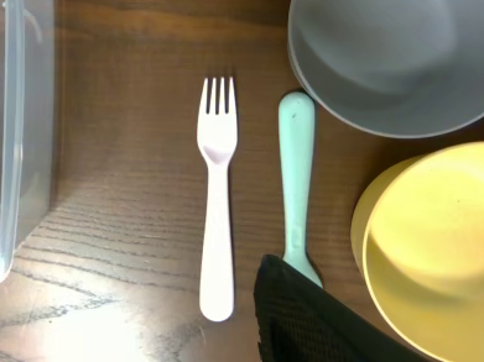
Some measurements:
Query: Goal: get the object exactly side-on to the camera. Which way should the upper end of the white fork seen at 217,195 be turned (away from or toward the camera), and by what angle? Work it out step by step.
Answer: Ends: upper 217,78; lower 217,321
Axis, lower to upper (right, down, forward): (0.01, -0.99, -0.11)
Result: turn it away from the camera by 9°
